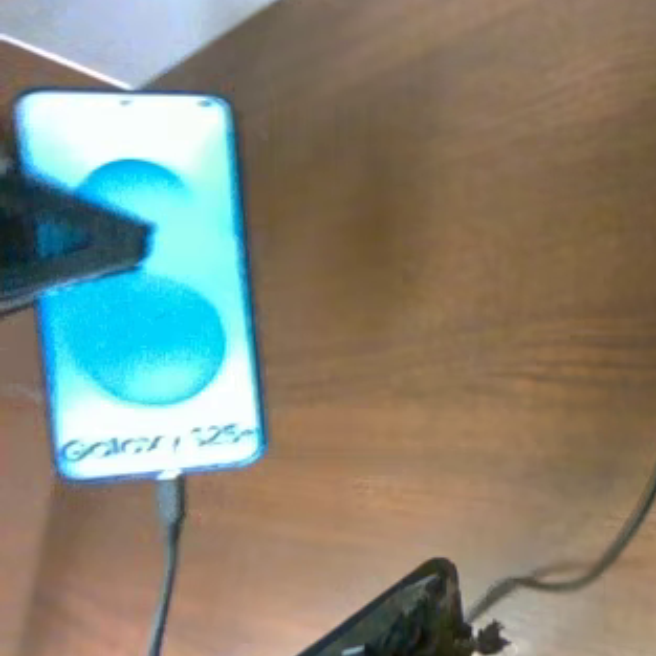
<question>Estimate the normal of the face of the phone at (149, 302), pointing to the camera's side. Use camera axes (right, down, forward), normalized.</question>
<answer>(-0.13, -0.02, -0.99)</answer>
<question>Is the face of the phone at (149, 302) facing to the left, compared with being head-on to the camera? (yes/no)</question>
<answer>Yes.</answer>
